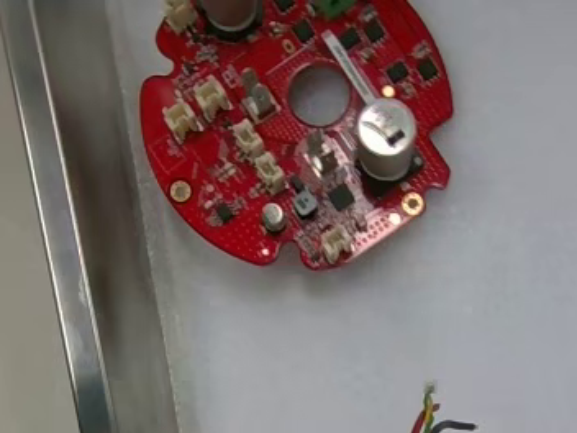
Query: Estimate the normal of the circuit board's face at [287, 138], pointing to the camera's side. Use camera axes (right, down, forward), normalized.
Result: (-0.12, -0.39, -0.91)
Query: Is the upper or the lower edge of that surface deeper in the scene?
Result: Upper
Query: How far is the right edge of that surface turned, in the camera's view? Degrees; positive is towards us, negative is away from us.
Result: 8
